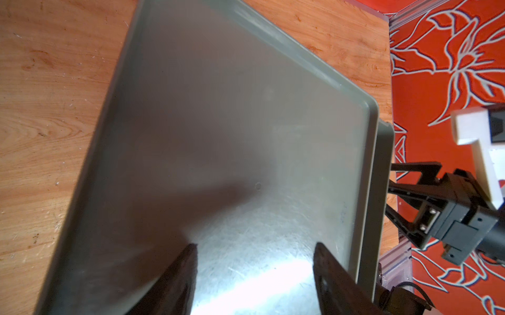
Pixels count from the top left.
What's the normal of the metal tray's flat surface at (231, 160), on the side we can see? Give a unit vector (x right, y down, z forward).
x=0.43, y=0.01, z=-0.90
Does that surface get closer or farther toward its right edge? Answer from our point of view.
farther
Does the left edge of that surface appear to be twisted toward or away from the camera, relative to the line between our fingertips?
toward
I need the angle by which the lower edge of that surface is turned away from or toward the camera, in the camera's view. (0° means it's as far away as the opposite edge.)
2° away
